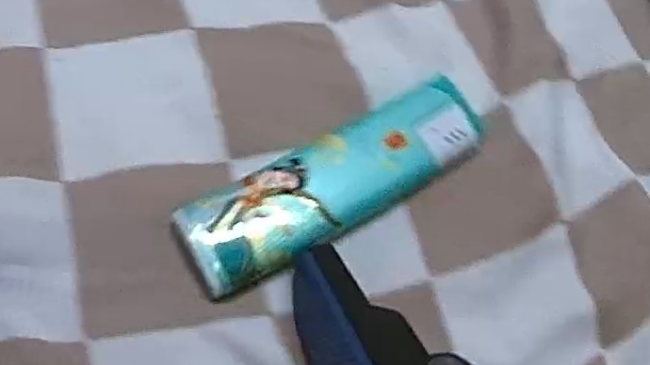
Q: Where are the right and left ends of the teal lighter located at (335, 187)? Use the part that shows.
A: (473, 103) and (192, 264)
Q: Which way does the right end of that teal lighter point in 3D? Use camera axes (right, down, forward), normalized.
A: (0.80, -0.44, 0.40)
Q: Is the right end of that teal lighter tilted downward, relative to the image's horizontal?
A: No.
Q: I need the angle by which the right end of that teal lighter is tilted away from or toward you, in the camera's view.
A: 26 degrees away.
